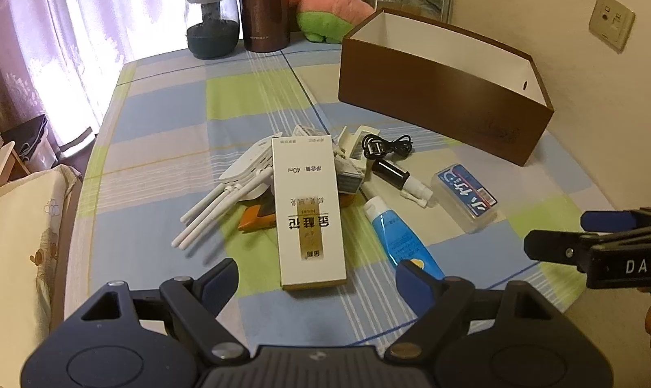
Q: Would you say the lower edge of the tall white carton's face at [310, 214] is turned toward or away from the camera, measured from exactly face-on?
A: Toward the camera
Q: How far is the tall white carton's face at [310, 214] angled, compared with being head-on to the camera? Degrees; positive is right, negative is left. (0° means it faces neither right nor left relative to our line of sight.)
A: 5
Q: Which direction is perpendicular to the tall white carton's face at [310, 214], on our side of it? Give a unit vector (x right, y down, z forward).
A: [0.13, -0.21, -0.97]
